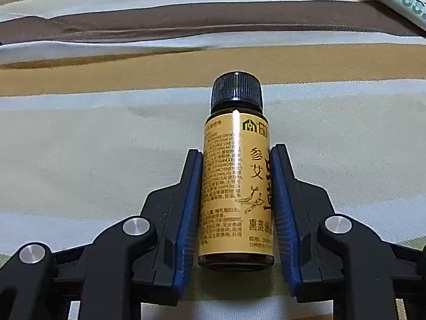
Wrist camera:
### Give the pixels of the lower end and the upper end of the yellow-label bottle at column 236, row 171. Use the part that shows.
column 235, row 270 and column 237, row 72

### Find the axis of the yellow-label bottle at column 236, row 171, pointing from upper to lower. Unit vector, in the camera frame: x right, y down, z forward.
(-0.05, 0.91, -0.42)

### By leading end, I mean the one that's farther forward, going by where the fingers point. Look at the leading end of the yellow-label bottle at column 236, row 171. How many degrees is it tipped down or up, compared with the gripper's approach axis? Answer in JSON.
{"direction": "up", "degrees": 35}

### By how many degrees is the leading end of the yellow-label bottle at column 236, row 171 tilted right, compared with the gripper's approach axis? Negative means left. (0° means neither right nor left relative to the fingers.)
1

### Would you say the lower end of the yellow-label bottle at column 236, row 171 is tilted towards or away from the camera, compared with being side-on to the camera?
Towards.

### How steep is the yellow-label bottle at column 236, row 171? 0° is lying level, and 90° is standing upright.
0°.

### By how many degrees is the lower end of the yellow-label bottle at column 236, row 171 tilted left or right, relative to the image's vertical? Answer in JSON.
{"direction": "left", "degrees": 1}

